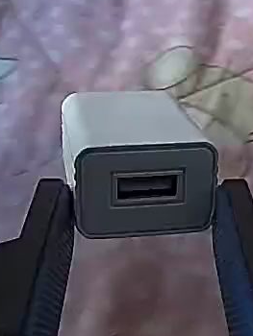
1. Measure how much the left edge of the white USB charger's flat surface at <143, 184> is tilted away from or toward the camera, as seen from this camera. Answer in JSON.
{"direction": "toward", "degrees": 8}
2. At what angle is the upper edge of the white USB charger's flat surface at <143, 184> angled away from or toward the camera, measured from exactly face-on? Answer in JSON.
{"direction": "toward", "degrees": 20}
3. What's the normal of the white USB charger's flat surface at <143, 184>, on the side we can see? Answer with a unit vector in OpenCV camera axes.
(0.10, 0.32, -0.94)
